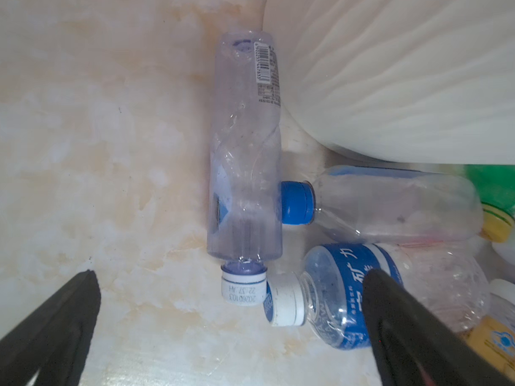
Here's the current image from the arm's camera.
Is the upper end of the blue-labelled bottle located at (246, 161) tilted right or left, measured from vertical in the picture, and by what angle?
3 deg right
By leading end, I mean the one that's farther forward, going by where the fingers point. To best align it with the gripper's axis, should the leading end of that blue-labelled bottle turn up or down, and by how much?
Turn it 57 deg down
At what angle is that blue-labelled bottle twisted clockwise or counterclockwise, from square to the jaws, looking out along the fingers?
5 deg clockwise
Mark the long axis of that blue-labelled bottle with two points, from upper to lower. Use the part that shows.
(253, 31) and (239, 305)
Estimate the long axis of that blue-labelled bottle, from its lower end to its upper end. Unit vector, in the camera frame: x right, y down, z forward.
x=0.06, y=-0.99, z=-0.10
